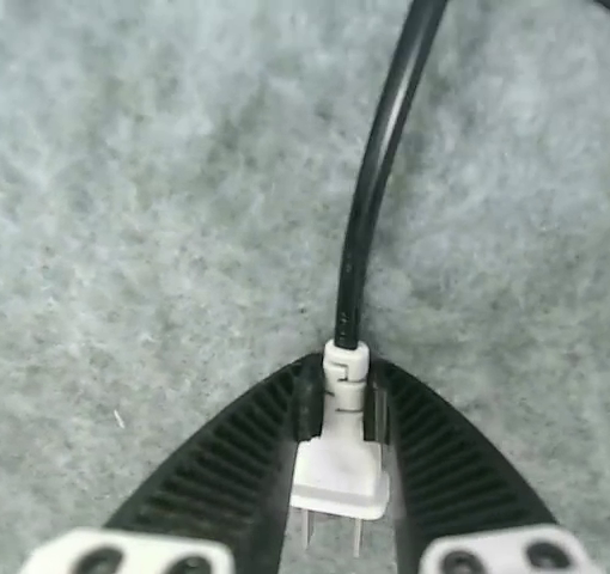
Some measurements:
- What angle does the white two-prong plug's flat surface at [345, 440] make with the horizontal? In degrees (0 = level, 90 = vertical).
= 7°
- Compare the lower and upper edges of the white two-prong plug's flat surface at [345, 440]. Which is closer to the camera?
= upper
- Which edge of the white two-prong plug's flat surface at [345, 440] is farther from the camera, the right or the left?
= left
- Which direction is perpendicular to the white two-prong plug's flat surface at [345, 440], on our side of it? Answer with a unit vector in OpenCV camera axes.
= [-0.22, 0.36, -0.91]
